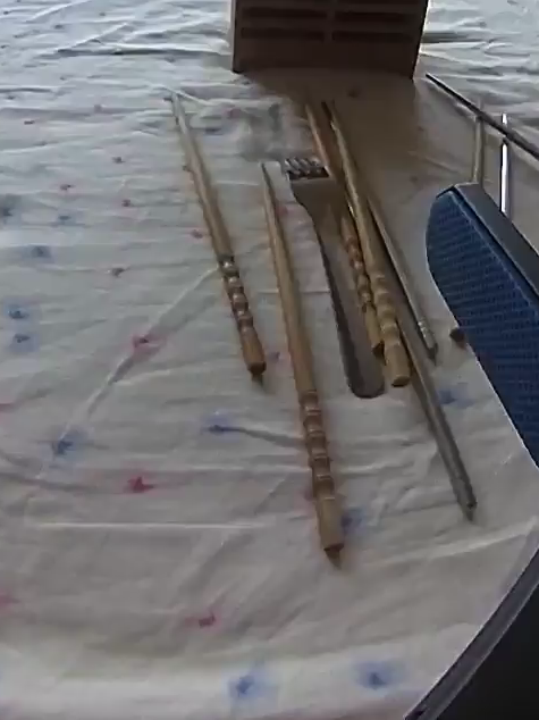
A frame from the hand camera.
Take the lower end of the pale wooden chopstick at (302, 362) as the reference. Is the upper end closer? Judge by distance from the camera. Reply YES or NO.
NO

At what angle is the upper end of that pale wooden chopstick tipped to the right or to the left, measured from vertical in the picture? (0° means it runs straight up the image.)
11 degrees left

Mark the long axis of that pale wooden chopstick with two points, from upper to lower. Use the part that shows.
(262, 164) and (335, 557)

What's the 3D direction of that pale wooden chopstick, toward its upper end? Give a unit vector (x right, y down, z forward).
[-0.12, -0.77, 0.63]

